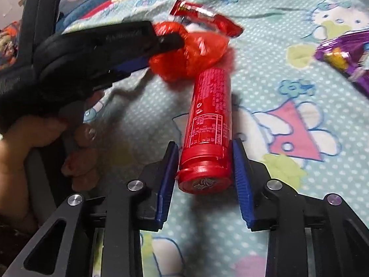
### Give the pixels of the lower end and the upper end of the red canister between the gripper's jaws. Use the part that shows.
(203, 194) and (212, 66)

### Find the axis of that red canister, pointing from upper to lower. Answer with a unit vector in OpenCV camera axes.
x=-0.13, y=0.78, z=-0.61

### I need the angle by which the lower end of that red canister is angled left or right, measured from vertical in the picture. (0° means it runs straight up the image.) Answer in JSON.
{"direction": "left", "degrees": 4}

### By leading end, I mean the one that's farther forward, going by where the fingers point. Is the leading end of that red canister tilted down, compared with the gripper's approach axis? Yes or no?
no

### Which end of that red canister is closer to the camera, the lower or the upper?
the lower end

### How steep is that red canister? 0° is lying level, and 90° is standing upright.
8 deg

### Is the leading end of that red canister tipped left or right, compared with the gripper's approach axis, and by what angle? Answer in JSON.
{"direction": "right", "degrees": 5}

